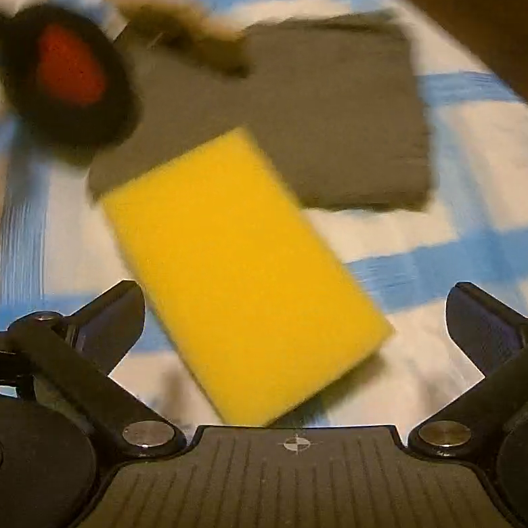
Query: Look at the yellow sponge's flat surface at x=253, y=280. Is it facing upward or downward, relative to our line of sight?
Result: Upward.
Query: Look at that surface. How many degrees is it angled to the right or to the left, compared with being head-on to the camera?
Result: To the left by 2°.
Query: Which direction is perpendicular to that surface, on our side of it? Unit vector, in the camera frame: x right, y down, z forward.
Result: [-0.01, -0.37, -0.93]
